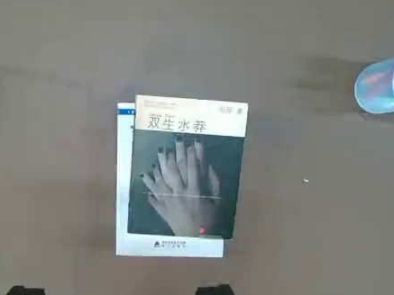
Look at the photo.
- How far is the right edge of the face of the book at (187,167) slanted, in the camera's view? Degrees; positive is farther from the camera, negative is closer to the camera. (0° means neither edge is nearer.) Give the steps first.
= Normal (right, down, forward): x=0.16, y=0.05, z=-0.99
Result: 8
